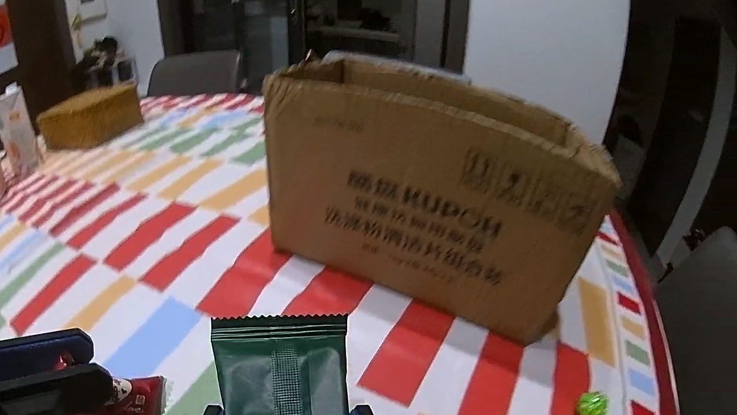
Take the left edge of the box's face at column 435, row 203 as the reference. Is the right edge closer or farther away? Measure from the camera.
closer

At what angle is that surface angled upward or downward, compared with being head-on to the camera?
down by 27 degrees

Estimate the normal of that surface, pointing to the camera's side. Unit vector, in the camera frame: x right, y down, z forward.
x=-0.35, y=0.47, z=-0.81

